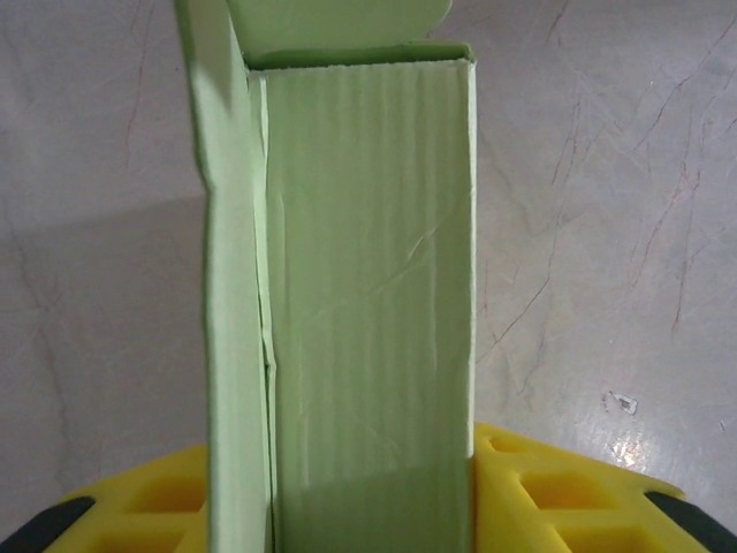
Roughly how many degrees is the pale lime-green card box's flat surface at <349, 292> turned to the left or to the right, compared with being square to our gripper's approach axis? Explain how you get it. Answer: Normal (right, down, forward): (0.03, 0.01, -1.00)
Fingers: (-0.02, -0.44, 0.90)
Result: 1 deg right
